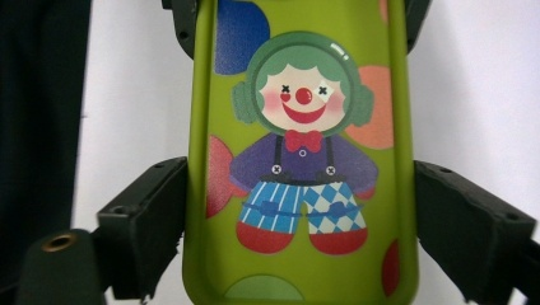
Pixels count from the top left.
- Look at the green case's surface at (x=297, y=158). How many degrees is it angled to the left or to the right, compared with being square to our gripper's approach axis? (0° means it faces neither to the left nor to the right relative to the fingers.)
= 0°.
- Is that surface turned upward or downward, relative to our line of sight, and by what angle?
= 6° upward.
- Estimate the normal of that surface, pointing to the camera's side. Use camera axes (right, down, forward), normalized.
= [0.00, -0.13, -0.99]
